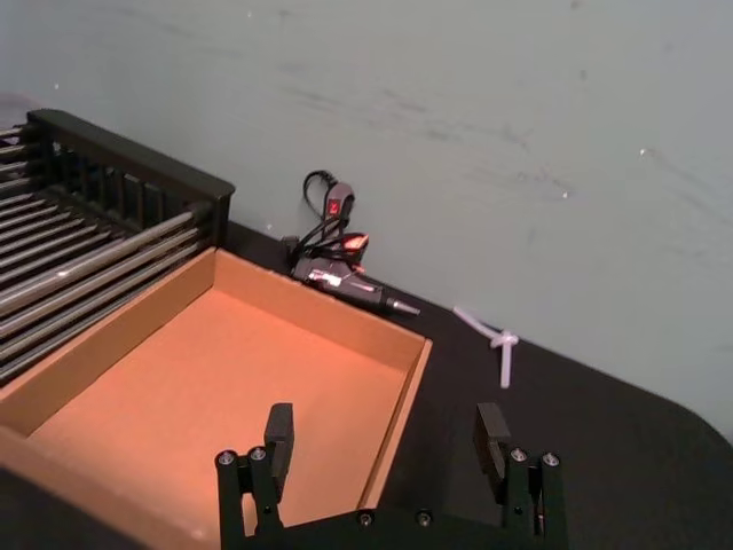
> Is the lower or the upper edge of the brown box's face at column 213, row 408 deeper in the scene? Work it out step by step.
Normal (right, down, forward): x=0.24, y=-0.81, z=-0.53
Result: the upper edge
